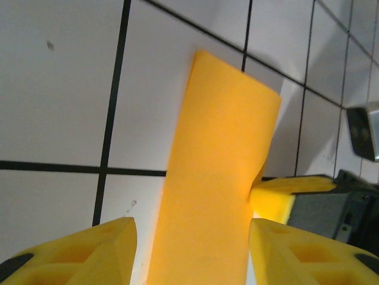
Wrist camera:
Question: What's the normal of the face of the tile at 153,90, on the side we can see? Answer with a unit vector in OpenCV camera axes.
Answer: x=0.61, y=0.05, z=-0.79

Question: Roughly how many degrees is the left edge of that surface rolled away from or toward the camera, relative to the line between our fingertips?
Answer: Toward the camera by 37 degrees

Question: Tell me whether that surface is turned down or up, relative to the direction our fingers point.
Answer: Up

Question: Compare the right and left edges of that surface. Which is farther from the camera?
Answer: The right edge

